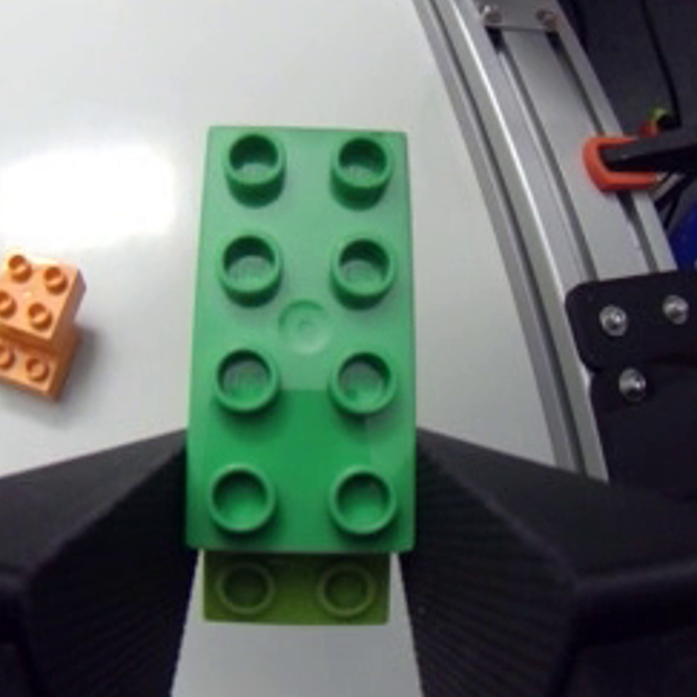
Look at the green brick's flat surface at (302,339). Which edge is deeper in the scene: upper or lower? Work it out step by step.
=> Normal (right, down, forward): x=0.09, y=-0.22, z=-0.97
Result: upper
